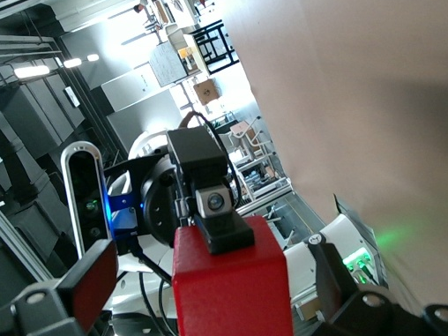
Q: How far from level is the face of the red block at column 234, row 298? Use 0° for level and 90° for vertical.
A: 88°
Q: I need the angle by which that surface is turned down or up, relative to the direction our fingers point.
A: Up by 2°
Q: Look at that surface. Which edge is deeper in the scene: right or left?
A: Right
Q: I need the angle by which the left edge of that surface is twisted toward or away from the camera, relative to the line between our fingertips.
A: Toward by 8°
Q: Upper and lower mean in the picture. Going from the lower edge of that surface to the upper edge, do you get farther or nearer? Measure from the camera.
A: Nearer
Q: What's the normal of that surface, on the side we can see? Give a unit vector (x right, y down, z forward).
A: [0.09, 0.21, -0.97]
